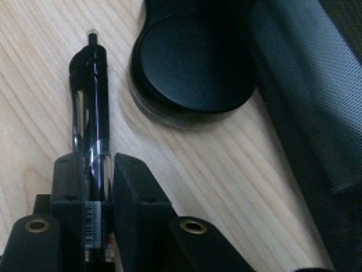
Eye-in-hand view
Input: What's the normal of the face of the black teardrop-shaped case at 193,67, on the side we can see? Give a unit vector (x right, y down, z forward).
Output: [0.37, -0.42, -0.83]
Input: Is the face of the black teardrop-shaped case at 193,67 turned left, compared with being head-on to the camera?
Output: no
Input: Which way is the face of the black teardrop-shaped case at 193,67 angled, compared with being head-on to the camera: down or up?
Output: up
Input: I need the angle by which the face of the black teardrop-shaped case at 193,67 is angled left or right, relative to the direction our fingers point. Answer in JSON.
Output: {"direction": "right", "degrees": 3}
